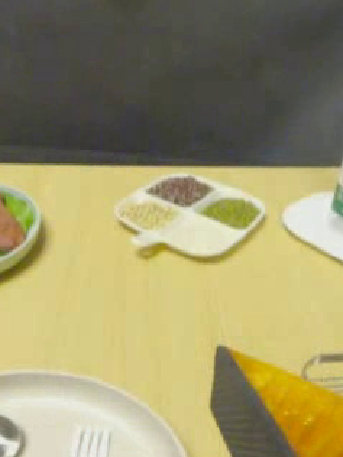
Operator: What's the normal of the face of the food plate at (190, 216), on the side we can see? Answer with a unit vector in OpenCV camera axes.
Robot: x=0.04, y=-0.81, z=-0.58
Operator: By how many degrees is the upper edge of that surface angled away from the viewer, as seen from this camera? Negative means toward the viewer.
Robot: 56
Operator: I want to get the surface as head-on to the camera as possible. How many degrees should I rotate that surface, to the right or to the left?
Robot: turn it 6 deg to the left
